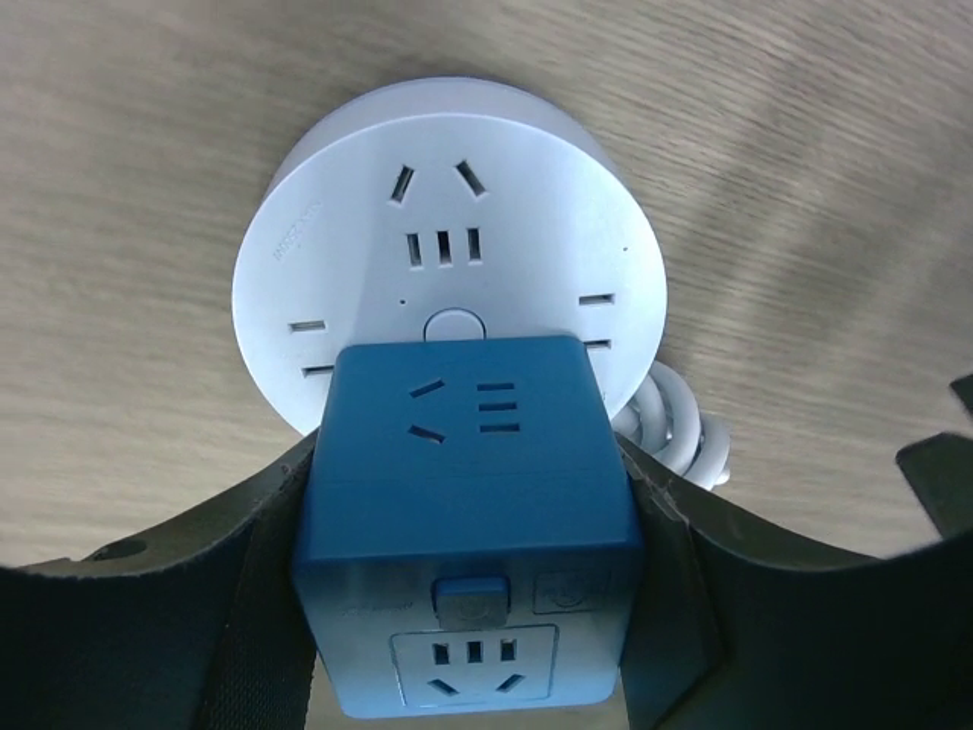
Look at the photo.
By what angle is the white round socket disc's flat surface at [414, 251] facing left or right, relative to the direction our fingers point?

4 degrees right

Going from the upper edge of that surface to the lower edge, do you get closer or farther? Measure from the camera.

farther

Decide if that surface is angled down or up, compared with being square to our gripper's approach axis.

up

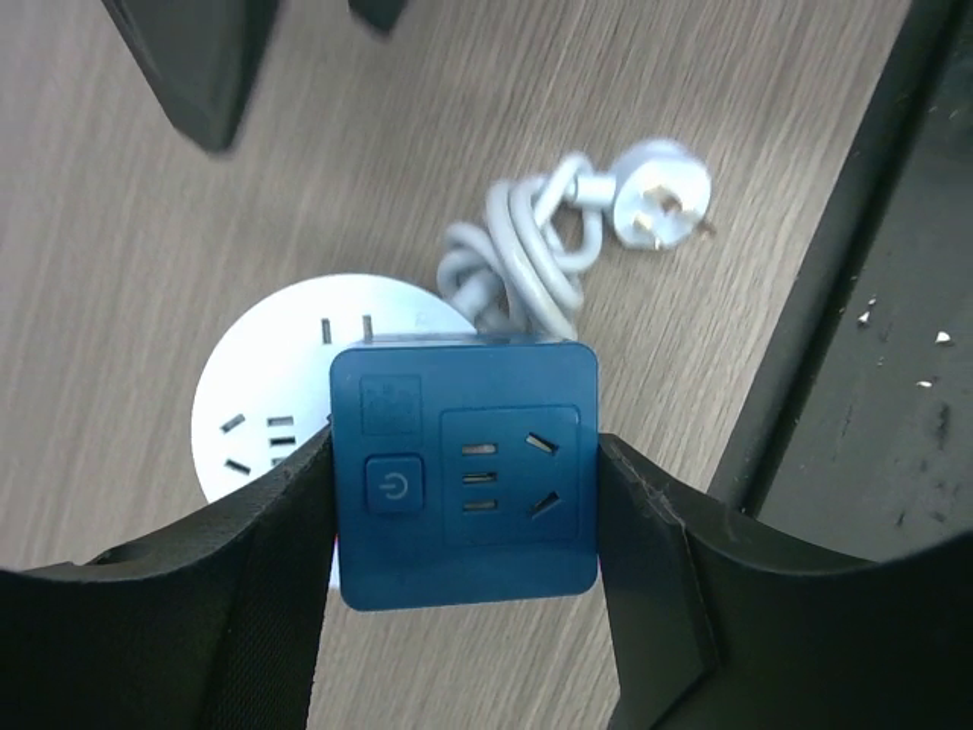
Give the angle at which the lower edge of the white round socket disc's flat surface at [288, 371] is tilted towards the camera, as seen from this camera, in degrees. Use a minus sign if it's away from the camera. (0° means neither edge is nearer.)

-4

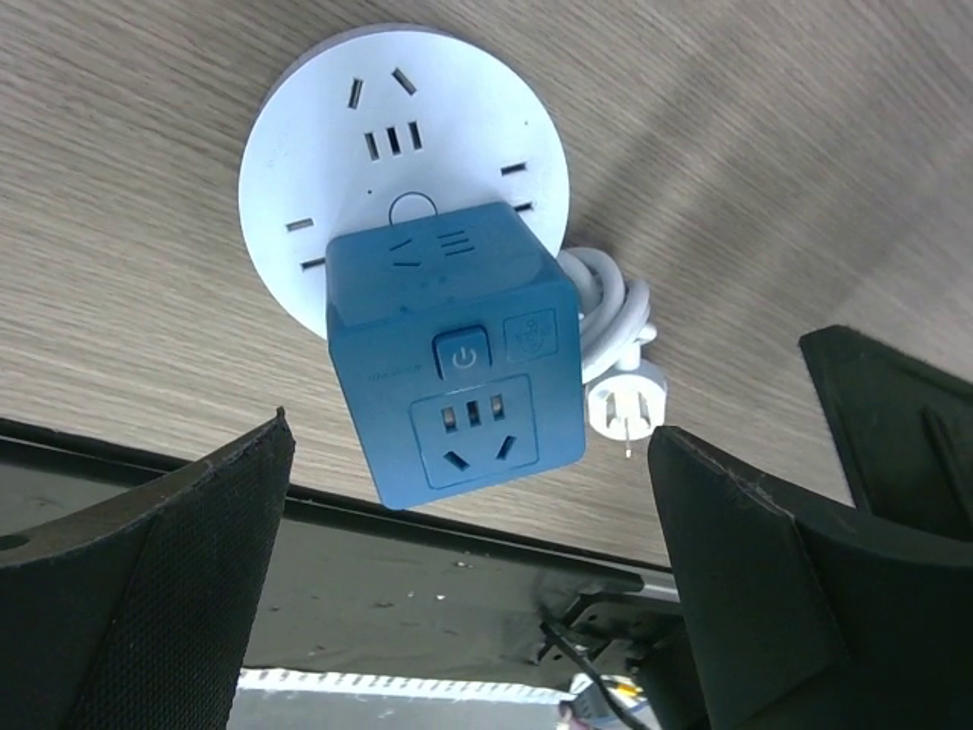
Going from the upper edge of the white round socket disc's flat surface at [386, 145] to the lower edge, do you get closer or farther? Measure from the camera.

farther

